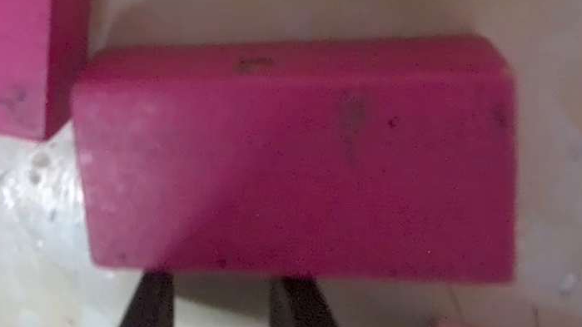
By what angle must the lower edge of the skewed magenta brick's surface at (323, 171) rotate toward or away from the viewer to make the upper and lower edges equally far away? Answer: turn it 29° toward the viewer
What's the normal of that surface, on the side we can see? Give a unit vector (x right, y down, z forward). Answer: [-0.05, 0.48, -0.88]
